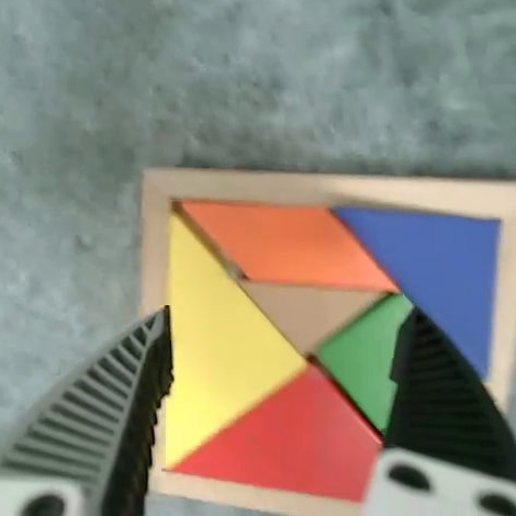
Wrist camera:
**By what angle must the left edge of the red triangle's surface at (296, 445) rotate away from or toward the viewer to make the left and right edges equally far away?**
turn it toward the viewer by 4 deg

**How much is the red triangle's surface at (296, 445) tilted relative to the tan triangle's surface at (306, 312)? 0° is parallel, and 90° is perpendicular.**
2 deg

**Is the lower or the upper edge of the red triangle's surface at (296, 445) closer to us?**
the upper edge

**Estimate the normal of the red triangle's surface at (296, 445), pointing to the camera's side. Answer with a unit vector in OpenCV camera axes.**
x=-0.12, y=0.20, z=-0.97

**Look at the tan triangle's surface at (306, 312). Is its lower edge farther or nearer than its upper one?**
farther

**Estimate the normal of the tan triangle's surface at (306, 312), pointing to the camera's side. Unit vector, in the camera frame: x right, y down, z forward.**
x=-0.13, y=0.18, z=-0.98

